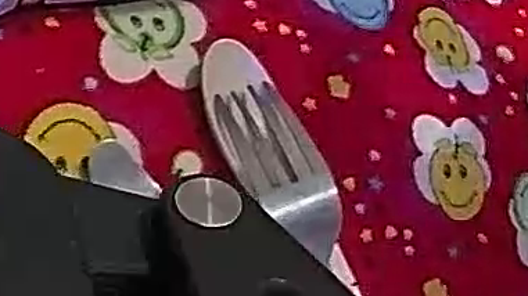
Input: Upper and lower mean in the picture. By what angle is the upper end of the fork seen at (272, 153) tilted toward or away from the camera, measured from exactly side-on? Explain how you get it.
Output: Ends: upper (208, 46); lower (332, 260)
Axis, lower to upper (right, down, forward): [-0.51, -0.81, 0.27]
Result: Away by 16 deg
